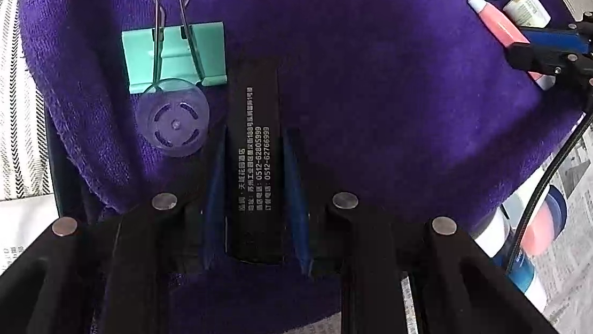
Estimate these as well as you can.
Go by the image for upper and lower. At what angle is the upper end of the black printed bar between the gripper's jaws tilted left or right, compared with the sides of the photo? 1° left.
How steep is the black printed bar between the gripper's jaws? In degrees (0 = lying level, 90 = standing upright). 3°.
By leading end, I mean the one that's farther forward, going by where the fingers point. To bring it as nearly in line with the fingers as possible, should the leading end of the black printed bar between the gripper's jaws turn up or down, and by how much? Turn it 45° down.
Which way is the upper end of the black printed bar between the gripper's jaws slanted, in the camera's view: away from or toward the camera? Away from the camera.
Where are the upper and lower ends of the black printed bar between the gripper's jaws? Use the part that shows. (x=253, y=58) and (x=256, y=264)
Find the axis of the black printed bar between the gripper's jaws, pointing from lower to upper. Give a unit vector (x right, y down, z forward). x=-0.06, y=-0.98, z=0.18
